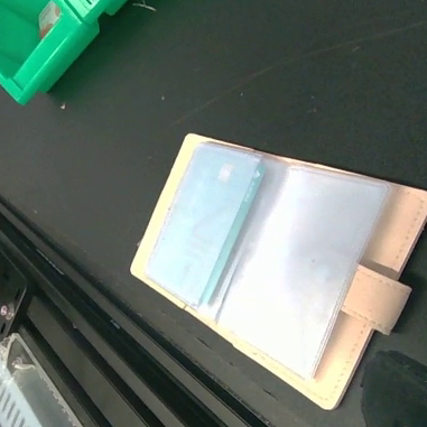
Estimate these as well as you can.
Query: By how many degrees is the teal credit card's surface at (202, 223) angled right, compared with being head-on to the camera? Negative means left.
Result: -42
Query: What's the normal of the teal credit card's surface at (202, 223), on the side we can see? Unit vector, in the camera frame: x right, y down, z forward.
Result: (-0.62, -0.27, -0.73)
